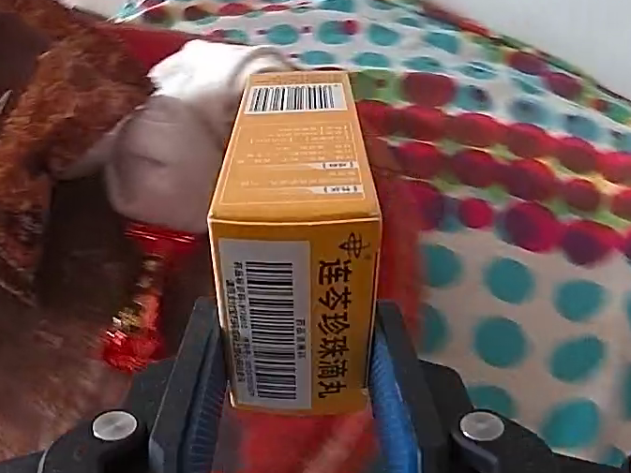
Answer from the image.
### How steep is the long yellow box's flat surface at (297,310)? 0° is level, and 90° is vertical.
74 deg

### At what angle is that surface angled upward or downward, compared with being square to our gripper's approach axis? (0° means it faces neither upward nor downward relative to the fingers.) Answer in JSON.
{"direction": "down", "degrees": 13}

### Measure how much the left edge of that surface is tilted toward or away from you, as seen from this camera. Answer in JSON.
{"direction": "away", "degrees": 2}

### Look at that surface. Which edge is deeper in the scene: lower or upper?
the lower edge

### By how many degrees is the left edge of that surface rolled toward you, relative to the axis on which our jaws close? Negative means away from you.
-2

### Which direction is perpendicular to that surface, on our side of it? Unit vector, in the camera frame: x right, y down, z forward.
[0.00, 0.56, -0.83]

